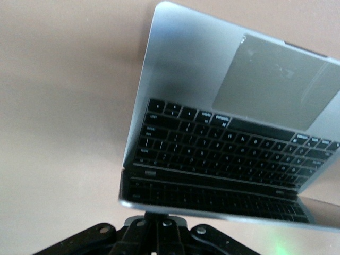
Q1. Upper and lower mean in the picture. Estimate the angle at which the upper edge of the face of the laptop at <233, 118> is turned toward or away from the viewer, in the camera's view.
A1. 35° toward the viewer

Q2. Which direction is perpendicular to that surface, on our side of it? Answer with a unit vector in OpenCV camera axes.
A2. (0.05, 0.58, -0.81)

